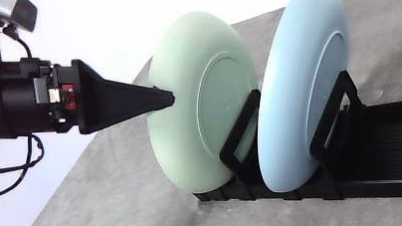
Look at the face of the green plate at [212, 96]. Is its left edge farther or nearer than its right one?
nearer
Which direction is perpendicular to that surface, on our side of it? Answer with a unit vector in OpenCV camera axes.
[0.77, 0.01, -0.64]
